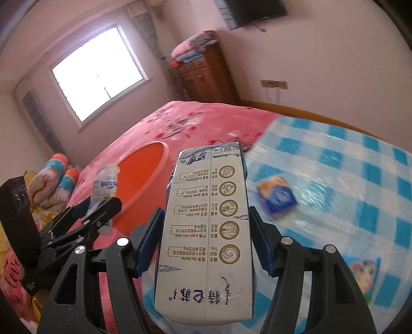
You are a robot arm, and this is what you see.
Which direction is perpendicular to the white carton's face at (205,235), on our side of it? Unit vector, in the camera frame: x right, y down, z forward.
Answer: x=-0.24, y=-0.67, z=-0.70
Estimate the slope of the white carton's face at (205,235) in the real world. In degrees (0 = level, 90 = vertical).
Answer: 8 degrees.
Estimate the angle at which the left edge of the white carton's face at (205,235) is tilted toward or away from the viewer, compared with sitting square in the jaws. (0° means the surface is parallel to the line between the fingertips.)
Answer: 14 degrees away from the viewer.
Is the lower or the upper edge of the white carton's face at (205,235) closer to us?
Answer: The lower edge.
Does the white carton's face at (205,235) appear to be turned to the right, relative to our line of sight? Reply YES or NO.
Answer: NO
